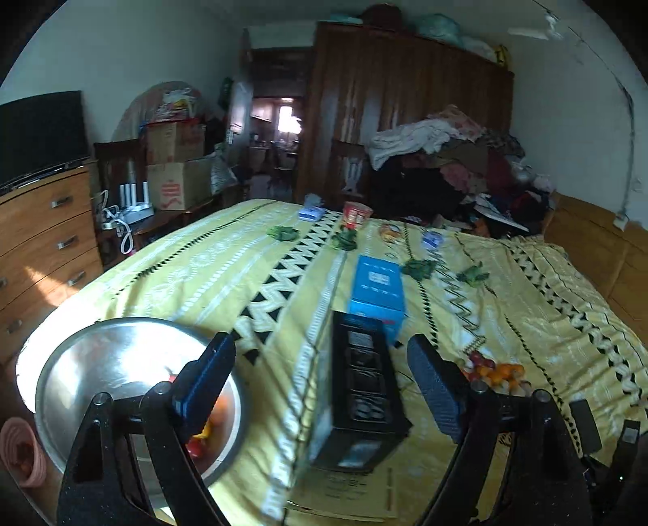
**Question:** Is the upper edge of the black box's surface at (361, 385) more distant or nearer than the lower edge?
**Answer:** more distant

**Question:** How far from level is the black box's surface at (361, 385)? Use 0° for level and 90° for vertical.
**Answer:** 6 degrees

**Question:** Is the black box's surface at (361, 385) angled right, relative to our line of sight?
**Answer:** yes

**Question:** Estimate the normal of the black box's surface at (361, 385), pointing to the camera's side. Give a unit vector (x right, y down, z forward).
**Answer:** [0.22, -0.91, -0.35]

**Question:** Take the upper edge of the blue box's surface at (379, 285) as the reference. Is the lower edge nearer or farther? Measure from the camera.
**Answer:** nearer

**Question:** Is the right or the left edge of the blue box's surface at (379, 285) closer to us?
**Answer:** left

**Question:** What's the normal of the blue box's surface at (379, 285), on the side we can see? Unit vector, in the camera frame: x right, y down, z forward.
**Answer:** [0.18, -0.89, -0.42]

